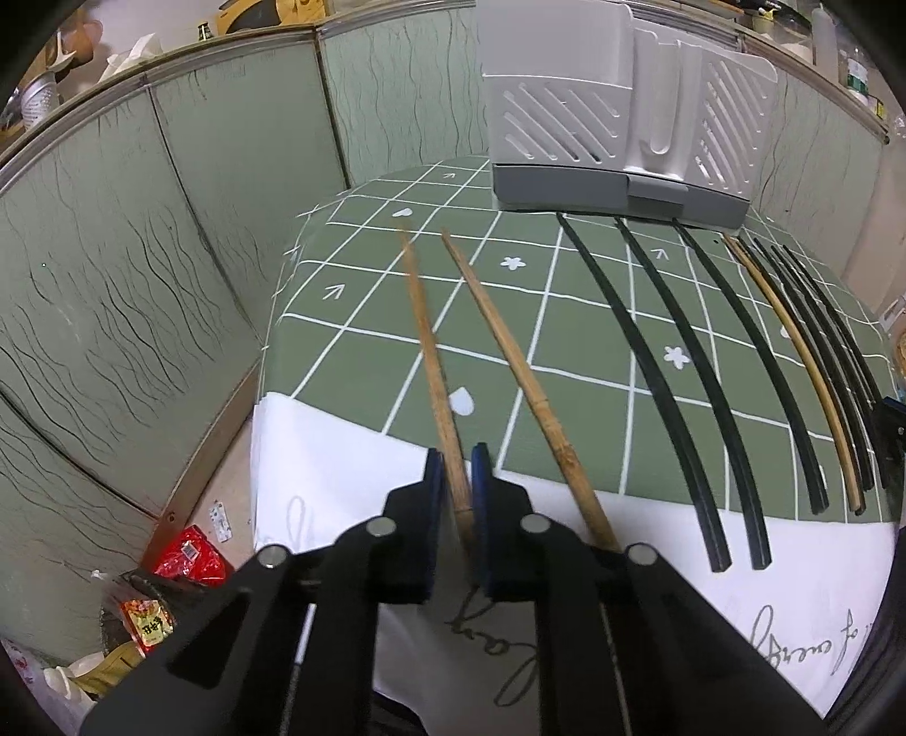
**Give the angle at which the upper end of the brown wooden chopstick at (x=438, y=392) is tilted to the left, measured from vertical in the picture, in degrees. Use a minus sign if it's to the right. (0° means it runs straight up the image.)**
12

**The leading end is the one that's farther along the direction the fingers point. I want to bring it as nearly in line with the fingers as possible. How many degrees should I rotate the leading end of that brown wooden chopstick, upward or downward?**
turn it 35 degrees downward

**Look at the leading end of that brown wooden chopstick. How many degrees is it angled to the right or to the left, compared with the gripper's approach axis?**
14 degrees to the left

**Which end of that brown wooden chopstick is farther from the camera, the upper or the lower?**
the upper end

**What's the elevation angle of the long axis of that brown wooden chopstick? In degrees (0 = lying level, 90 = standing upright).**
1 degree

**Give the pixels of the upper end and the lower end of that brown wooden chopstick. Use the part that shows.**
(x=404, y=230) and (x=474, y=552)

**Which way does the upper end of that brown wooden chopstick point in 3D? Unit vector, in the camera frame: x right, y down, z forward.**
(-0.20, -0.74, 0.65)

